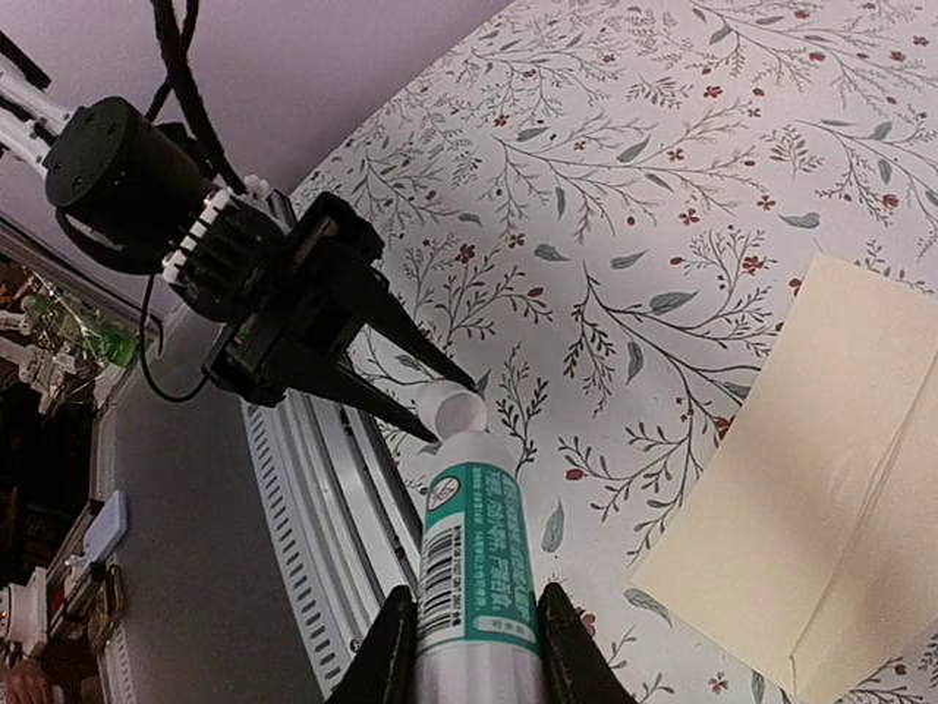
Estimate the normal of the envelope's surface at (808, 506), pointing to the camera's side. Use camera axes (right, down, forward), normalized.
(-0.50, -0.42, -0.76)

